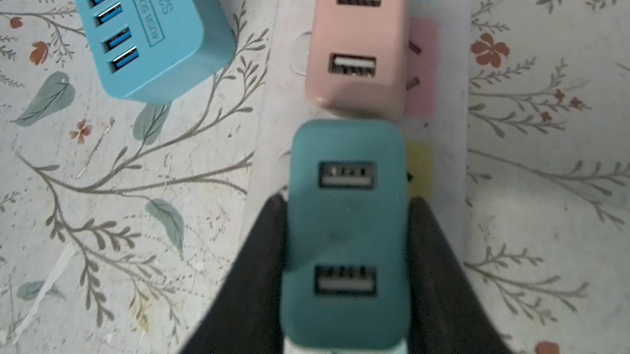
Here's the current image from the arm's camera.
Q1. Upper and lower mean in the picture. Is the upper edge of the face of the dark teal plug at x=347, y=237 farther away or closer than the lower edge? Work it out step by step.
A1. Normal (right, down, forward): [-0.12, 0.08, -0.99]
Result: Closer.

